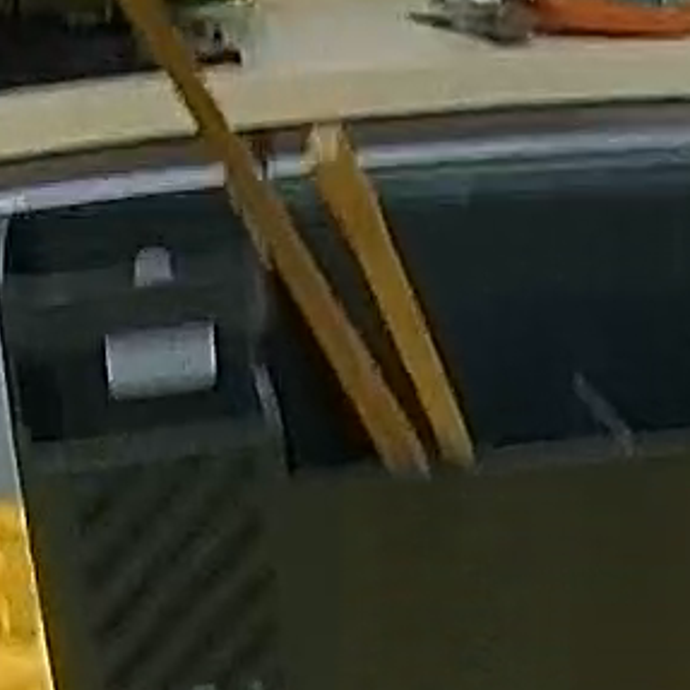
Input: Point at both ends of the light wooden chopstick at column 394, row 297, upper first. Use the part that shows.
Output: column 320, row 127 and column 467, row 467
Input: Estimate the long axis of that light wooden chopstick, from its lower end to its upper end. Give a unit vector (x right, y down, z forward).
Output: x=-0.32, y=-0.68, z=-0.66
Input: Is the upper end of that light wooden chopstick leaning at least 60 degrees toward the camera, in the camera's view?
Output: no
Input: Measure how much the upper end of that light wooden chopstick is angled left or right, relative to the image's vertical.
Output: left by 23 degrees
